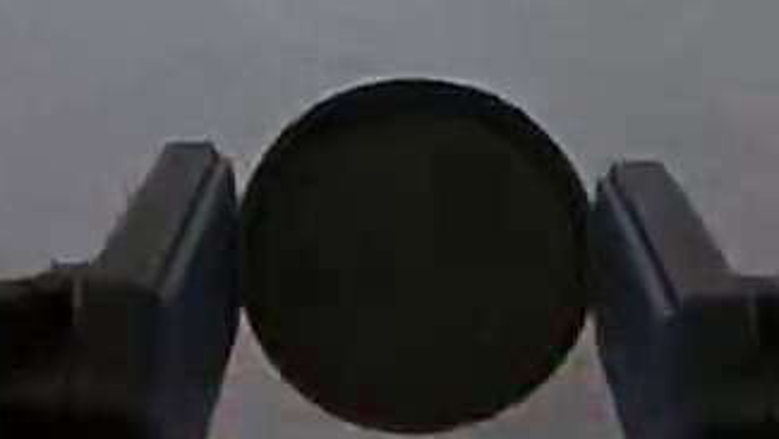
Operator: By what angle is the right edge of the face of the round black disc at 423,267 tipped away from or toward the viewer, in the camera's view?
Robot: 5° toward the viewer
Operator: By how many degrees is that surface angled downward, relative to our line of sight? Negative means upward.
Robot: 7
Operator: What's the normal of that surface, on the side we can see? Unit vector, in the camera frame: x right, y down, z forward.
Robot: x=-0.10, y=0.09, z=-0.99
